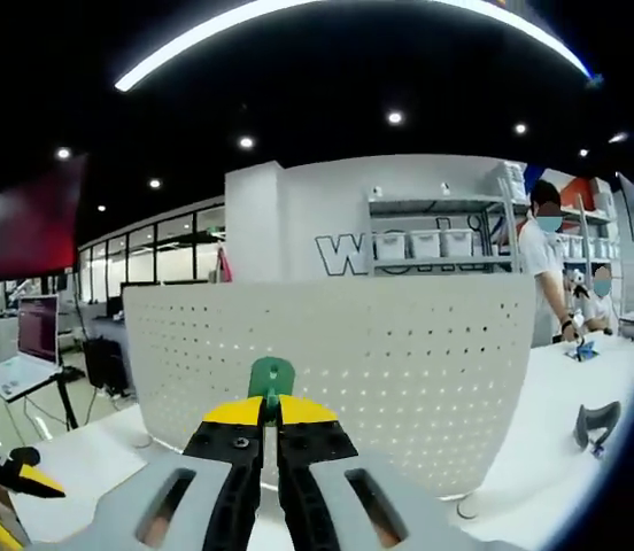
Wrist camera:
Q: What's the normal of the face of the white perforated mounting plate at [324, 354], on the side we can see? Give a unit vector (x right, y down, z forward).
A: x=-0.23, y=0.00, z=-0.97
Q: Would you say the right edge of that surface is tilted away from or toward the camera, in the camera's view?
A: toward the camera
